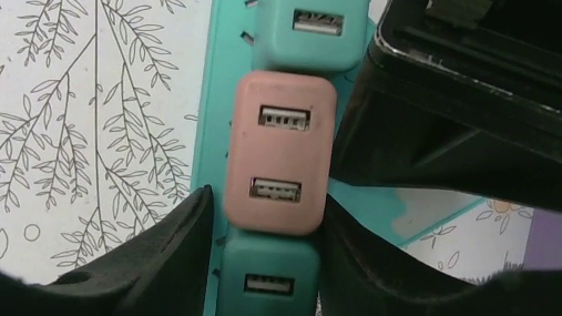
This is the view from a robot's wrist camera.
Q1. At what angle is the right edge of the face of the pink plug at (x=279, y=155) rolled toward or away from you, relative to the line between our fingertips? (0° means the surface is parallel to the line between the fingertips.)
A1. toward by 1°

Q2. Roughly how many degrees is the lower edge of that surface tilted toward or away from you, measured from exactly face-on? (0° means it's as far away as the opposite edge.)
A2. away by 4°

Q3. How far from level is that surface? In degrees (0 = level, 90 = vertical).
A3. 18°

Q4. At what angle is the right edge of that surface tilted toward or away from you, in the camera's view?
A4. away by 1°

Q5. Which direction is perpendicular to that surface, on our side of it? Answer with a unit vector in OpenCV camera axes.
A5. (0.01, 0.08, -1.00)

